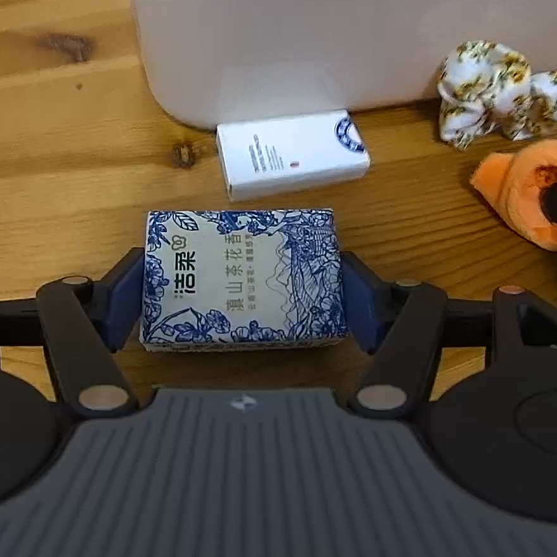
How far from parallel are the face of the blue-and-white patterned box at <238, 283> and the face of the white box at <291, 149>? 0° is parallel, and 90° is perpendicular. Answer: 4 degrees.
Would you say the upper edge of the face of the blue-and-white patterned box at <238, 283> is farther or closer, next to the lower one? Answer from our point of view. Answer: Farther.
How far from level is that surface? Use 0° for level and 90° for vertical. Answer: 5 degrees.
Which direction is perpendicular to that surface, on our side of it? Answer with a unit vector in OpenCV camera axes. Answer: x=0.10, y=-0.32, z=-0.94
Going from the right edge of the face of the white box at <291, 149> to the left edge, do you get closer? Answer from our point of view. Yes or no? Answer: Yes.
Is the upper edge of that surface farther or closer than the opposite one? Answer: Farther.
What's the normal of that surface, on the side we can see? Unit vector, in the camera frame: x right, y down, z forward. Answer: x=0.10, y=-0.37, z=-0.92
